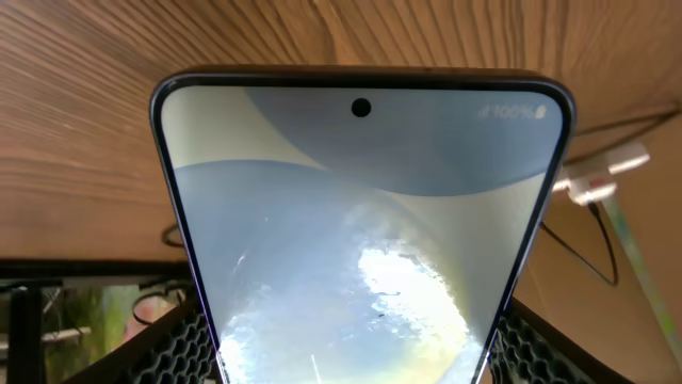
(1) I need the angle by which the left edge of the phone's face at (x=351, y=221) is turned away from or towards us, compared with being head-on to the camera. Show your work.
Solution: Normal (right, down, forward): (-0.01, 0.48, -0.87)
Result: 1 degree towards
